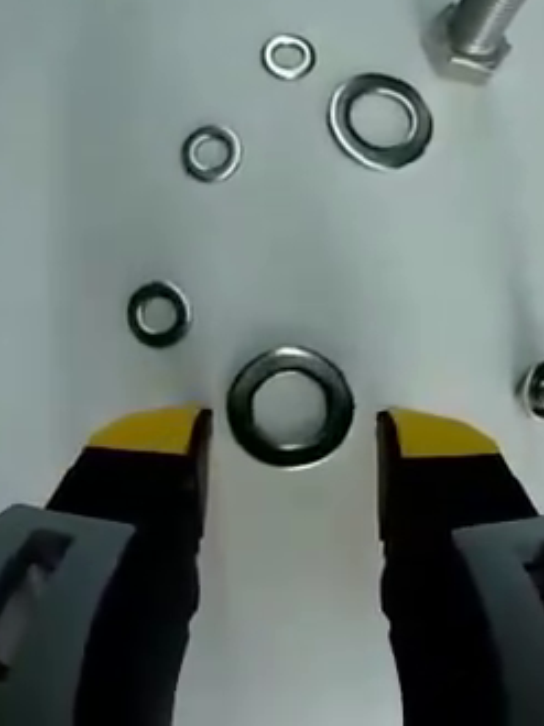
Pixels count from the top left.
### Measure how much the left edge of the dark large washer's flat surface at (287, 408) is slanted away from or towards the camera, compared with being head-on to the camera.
3° towards

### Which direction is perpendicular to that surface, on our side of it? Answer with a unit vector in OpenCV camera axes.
(0.01, 0.02, -1.00)

